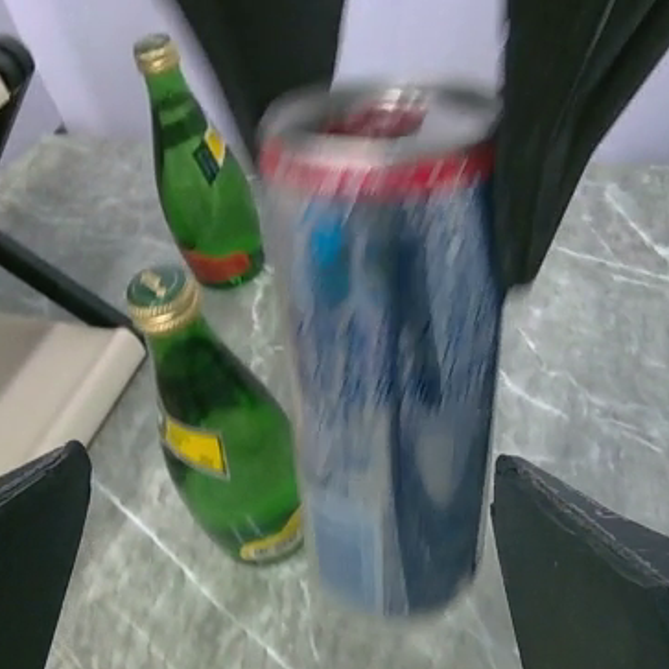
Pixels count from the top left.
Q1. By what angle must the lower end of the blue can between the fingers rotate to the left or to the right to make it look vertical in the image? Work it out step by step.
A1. Ends: lower column 406, row 614; upper column 374, row 84
Result: Turn it 3° to the left

